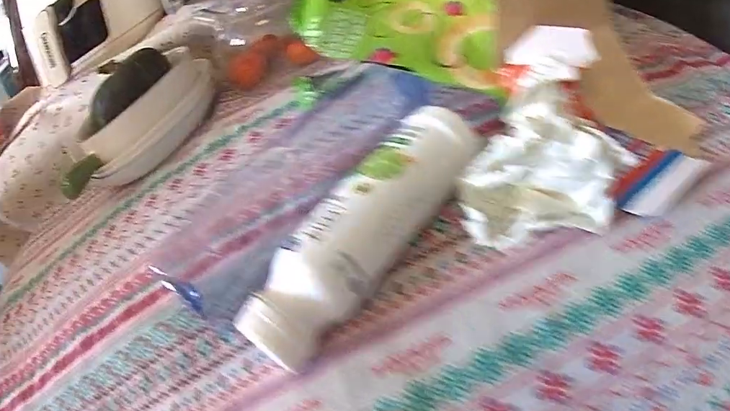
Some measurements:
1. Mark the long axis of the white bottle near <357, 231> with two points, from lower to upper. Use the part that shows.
<264, 353> and <463, 120>
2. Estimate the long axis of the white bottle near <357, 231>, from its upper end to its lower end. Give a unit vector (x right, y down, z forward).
(-0.63, 0.69, -0.35)
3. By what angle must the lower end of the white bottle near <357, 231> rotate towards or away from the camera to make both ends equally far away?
turn it away from the camera by 20 degrees
